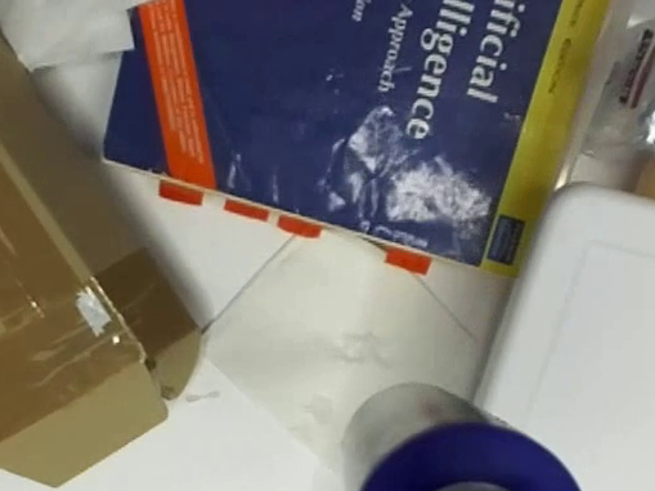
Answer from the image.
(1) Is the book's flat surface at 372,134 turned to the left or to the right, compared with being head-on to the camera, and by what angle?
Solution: 3° right
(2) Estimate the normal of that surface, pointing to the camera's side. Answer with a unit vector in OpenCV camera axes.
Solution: [0.01, 0.08, -1.00]
